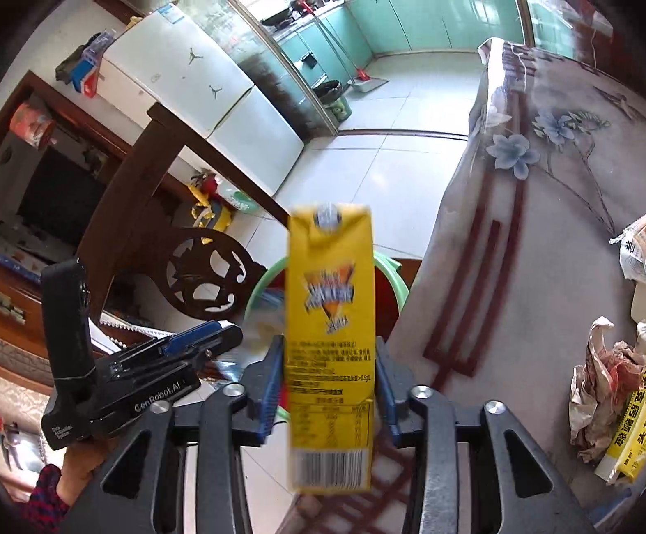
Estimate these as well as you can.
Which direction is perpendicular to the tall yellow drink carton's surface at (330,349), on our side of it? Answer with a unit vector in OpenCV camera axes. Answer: x=-0.10, y=-0.22, z=-0.97
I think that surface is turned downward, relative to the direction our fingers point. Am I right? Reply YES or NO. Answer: NO
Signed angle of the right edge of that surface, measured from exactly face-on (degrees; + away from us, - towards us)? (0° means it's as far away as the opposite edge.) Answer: -4
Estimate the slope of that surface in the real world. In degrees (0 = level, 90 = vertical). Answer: 26°
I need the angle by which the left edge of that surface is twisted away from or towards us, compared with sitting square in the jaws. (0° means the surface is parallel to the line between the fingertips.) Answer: 6° away from us
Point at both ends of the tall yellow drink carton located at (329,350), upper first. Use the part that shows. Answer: (330,204) and (327,493)
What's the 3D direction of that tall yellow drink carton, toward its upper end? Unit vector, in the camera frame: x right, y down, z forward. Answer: x=0.01, y=-0.98, z=0.22
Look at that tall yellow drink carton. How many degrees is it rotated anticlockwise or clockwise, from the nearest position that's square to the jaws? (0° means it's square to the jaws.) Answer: 1° clockwise
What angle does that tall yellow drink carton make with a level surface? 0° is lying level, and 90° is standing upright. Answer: 11°
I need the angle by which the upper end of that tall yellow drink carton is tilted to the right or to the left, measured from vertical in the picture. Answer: 1° to the right
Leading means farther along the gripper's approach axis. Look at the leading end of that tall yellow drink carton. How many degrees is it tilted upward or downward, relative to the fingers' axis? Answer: 65° upward
